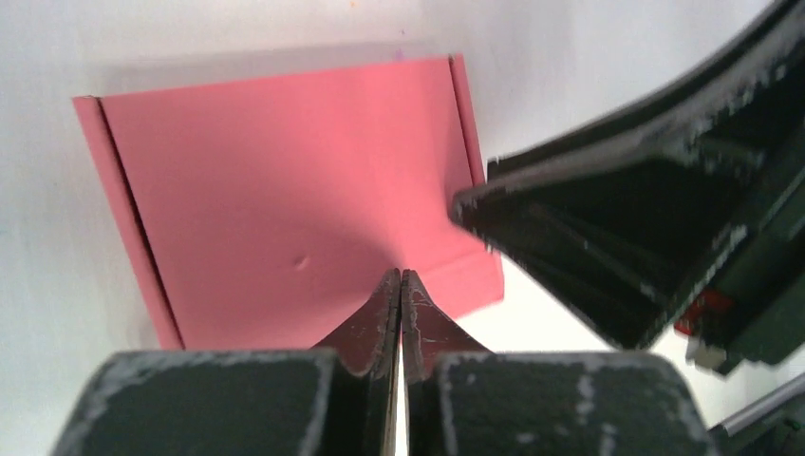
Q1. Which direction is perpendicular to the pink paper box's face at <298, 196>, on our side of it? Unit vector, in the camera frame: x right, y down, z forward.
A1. (0.43, 0.01, -0.90)

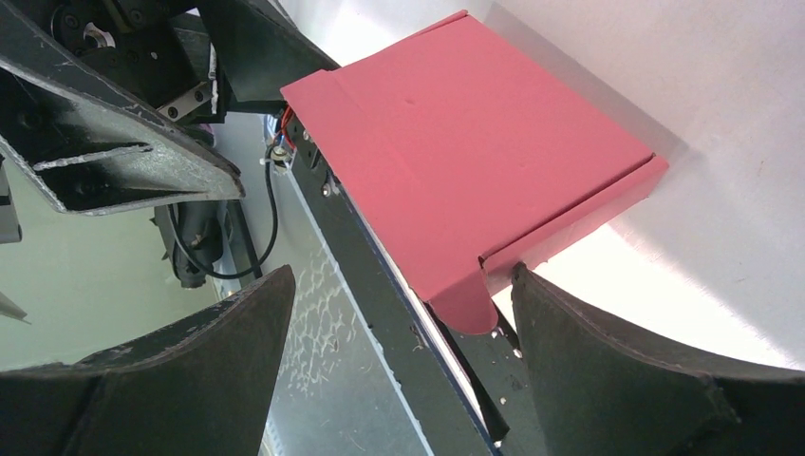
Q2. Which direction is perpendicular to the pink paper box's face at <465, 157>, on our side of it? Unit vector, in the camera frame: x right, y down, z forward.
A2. (-0.12, -0.50, -0.85)

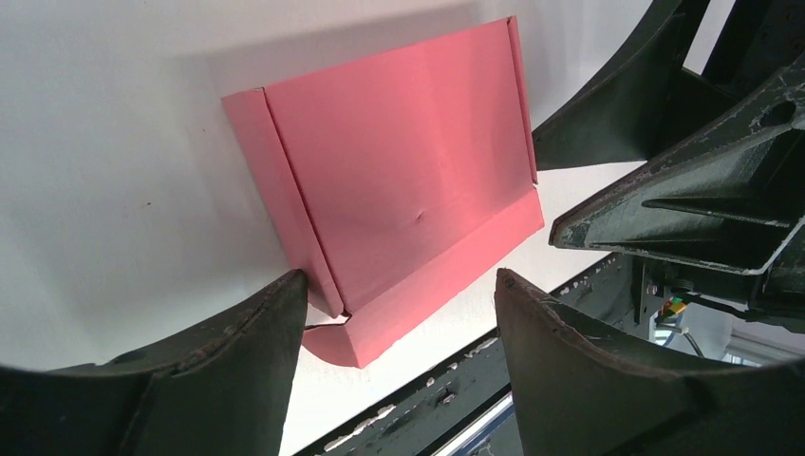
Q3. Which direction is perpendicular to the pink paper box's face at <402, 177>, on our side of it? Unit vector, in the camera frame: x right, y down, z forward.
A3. (0.63, 0.12, -0.77)

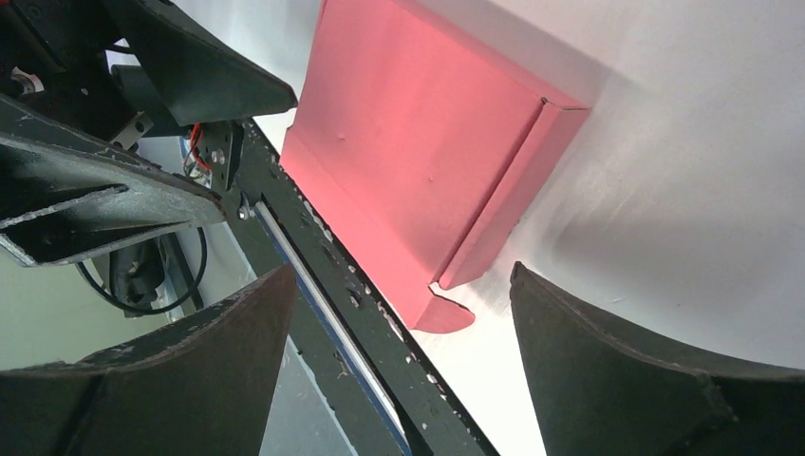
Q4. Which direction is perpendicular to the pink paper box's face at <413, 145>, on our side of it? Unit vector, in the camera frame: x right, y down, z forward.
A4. (-0.71, 0.14, -0.69)

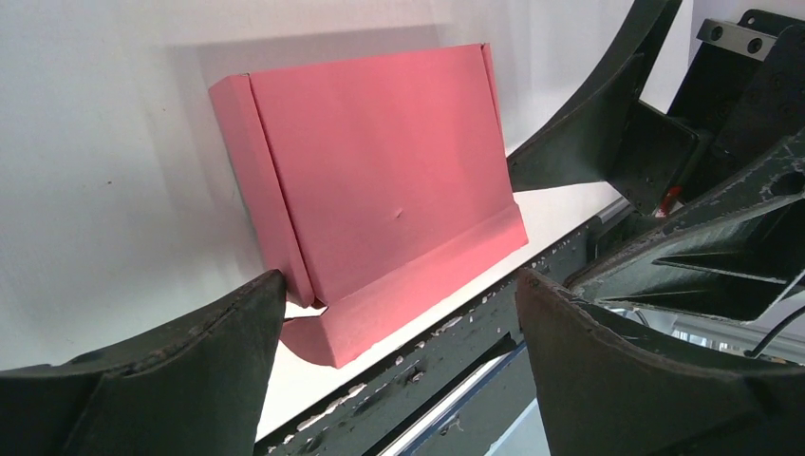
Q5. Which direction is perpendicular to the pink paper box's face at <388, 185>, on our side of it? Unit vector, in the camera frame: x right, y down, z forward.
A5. (0.62, 0.00, -0.78)

